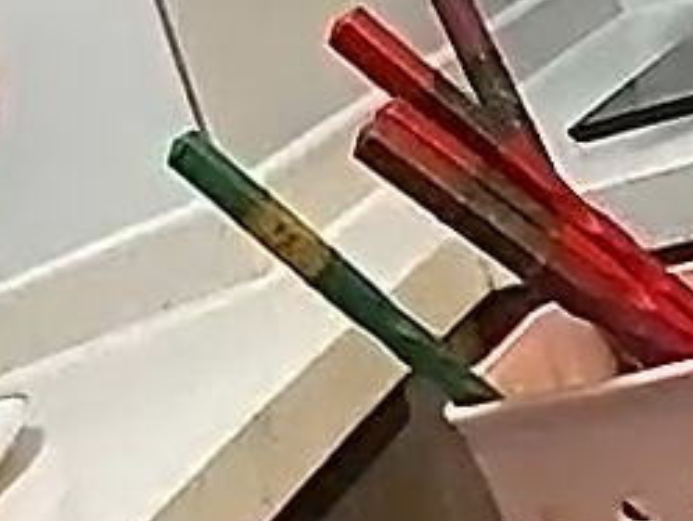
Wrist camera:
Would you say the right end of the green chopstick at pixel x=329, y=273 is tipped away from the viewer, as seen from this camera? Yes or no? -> yes
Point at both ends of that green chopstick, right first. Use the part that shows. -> x=486, y=406 and x=175, y=140
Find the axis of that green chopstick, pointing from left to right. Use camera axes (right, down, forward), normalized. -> x=0.76, y=0.63, z=0.15
